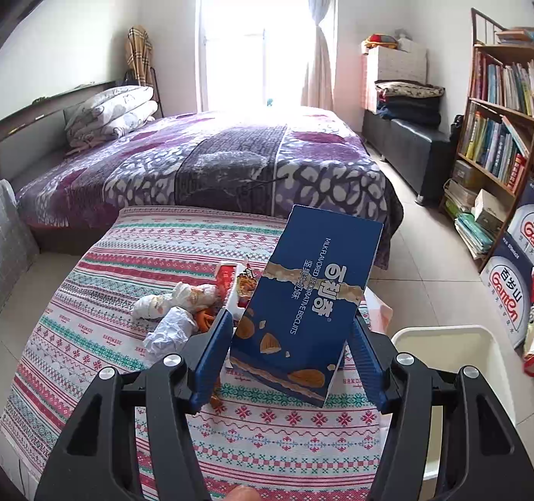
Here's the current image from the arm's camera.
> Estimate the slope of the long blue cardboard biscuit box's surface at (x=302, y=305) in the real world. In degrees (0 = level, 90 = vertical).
27 deg
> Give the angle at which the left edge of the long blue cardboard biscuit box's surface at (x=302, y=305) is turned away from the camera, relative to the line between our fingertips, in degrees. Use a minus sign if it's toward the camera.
14
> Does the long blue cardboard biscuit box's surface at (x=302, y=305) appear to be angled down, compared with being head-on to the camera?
No
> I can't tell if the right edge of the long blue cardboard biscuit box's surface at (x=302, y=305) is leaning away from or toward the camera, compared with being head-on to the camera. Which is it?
Toward the camera
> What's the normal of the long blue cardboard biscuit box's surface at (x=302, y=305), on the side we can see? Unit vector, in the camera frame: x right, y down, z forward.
(-0.31, -0.41, -0.86)
